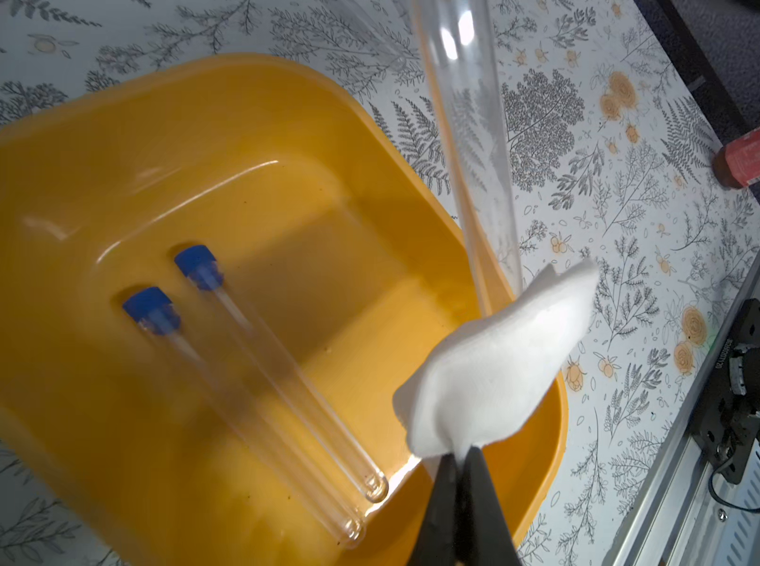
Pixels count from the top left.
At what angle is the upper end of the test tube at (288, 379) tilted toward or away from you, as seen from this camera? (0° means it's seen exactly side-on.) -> 0°.
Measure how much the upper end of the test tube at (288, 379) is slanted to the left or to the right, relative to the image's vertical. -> 39° left.
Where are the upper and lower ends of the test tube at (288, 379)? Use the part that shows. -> (185, 249) and (383, 499)
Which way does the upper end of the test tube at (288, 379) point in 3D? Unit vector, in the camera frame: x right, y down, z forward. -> [-0.61, -0.79, 0.05]
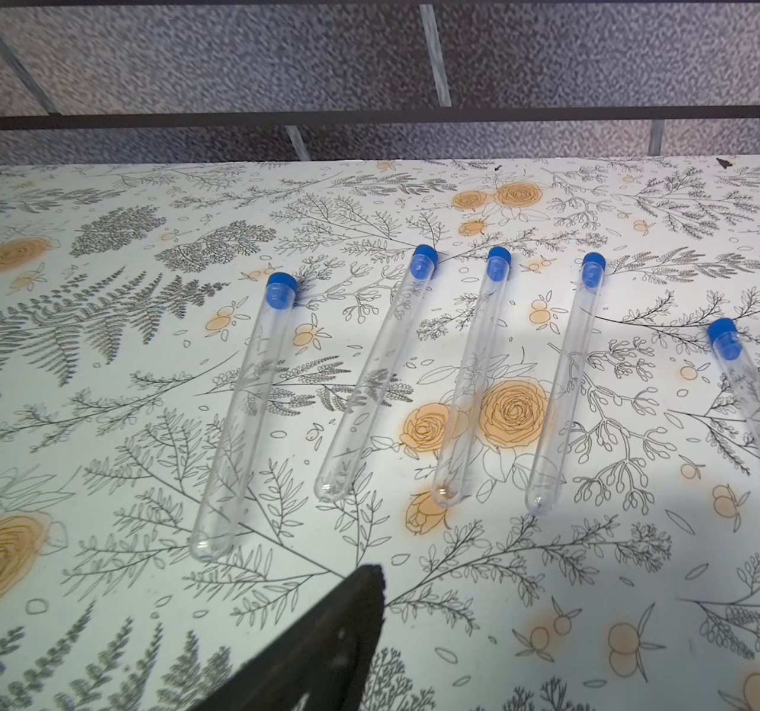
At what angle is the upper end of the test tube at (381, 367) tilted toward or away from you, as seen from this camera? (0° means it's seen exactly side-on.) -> 36° away.
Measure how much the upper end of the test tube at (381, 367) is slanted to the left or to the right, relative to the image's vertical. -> 22° right.
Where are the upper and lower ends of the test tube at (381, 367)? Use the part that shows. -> (430, 246) and (326, 502)
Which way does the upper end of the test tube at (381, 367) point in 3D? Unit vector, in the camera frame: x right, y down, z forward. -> [0.31, -0.76, 0.57]
